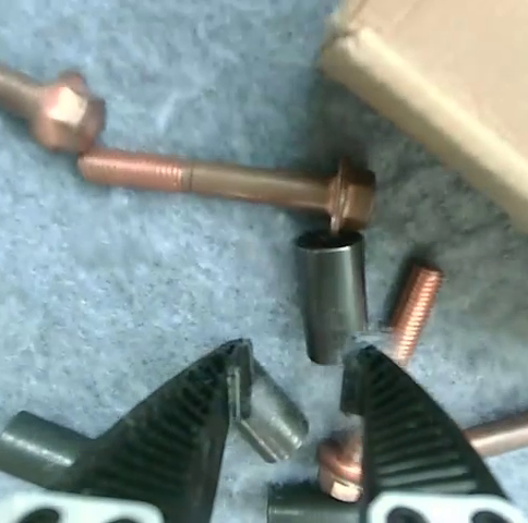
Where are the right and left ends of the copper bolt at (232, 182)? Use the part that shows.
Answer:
(373, 202) and (78, 161)
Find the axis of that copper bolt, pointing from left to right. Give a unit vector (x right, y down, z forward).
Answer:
[0.98, 0.15, -0.12]
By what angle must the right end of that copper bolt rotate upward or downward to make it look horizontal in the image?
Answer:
turn it up by 8 degrees
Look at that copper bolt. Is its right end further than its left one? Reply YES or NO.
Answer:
NO
